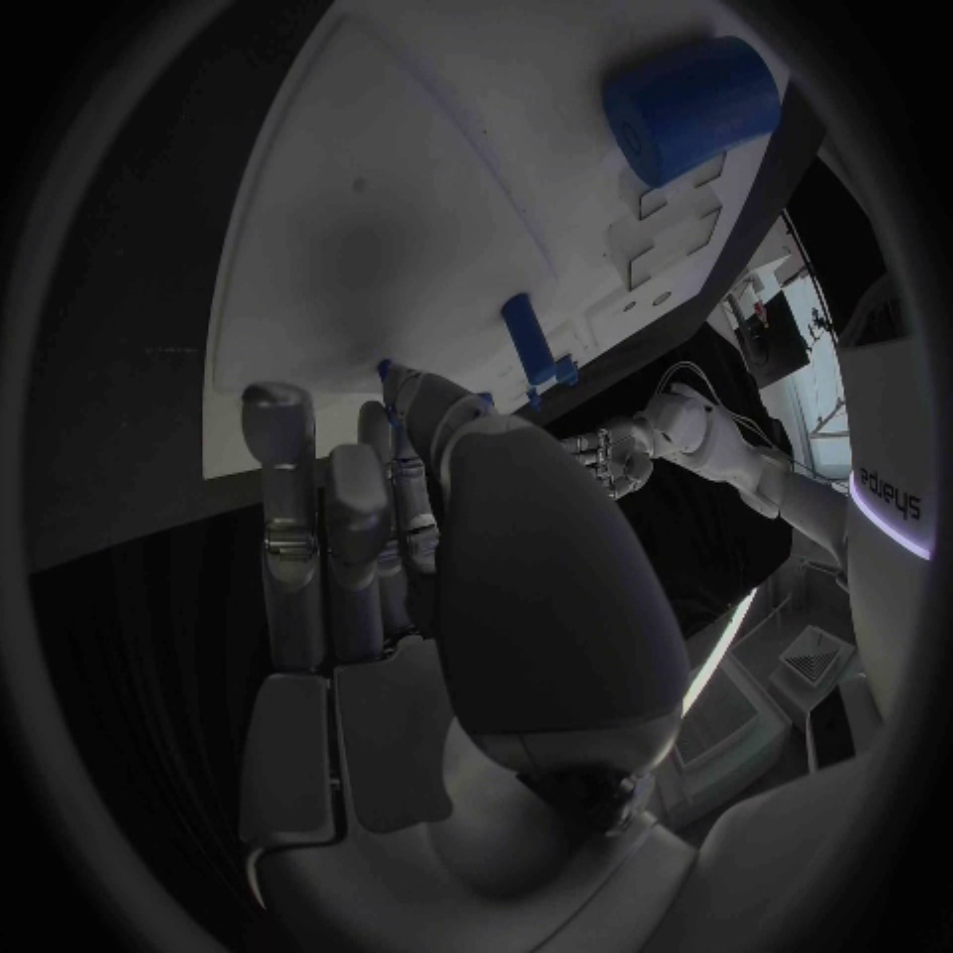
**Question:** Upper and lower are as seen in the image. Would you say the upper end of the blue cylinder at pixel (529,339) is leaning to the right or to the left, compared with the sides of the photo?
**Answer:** To the left

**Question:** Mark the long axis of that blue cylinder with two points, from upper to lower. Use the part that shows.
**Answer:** (511,299) and (545,380)

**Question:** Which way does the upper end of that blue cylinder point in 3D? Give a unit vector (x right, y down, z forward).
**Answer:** [-0.38, -0.92, 0.04]

